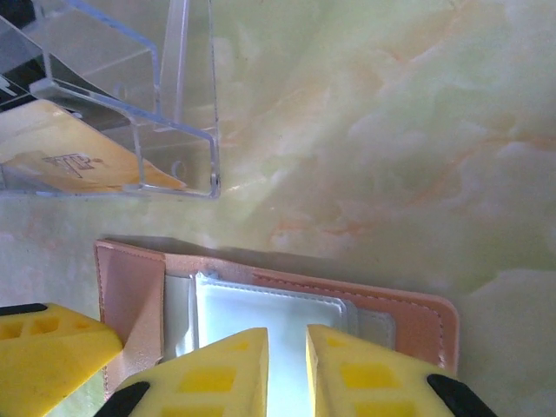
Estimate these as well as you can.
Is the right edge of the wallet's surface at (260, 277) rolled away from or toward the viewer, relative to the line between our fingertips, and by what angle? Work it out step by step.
Normal (right, down, forward): x=-0.54, y=0.08, z=-0.84
Line between the fingertips: x=1.00, y=-0.03, z=-0.02
Result: Toward by 32°
